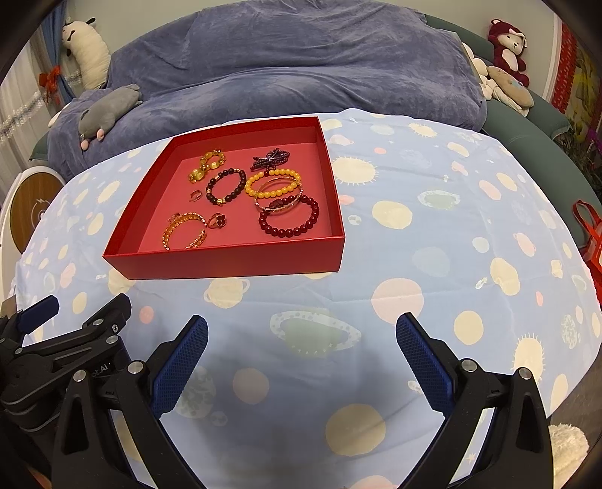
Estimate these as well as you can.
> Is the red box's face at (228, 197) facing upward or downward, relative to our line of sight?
up
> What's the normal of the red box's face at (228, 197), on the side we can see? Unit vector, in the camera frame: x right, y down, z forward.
[-0.05, -0.59, -0.81]
